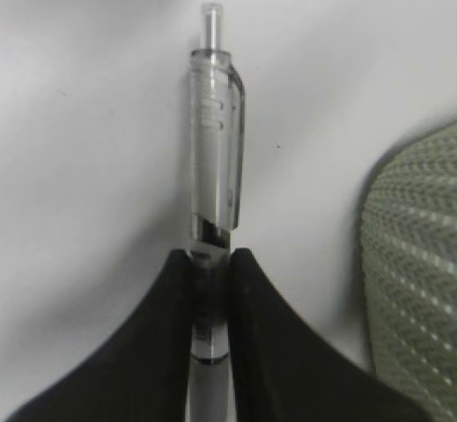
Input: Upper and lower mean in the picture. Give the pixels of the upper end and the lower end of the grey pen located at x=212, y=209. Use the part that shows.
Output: x=219, y=3 and x=205, y=421
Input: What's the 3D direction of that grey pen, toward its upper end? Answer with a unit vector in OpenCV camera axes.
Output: x=0.04, y=-0.97, z=-0.23
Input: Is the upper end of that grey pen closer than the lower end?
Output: yes
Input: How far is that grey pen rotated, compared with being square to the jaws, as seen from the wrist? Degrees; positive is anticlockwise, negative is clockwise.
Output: -2
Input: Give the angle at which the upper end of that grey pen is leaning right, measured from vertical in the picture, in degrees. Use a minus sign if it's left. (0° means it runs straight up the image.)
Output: 2
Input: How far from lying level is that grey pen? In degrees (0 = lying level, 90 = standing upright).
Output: 3°
